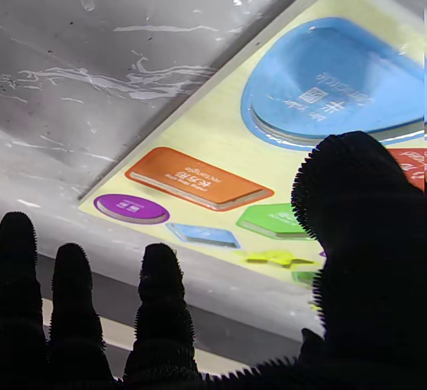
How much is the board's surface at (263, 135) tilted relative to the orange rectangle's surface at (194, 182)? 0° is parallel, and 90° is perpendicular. 0 degrees
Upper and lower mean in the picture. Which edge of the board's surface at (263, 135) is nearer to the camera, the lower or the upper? The upper edge
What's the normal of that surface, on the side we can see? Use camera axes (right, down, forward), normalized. [-0.08, 0.90, -0.43]
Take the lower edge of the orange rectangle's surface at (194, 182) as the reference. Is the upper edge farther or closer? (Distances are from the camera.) Closer
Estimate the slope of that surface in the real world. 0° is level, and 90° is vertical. 0 degrees
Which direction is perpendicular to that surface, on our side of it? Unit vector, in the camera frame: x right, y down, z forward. [-0.08, 0.90, -0.43]
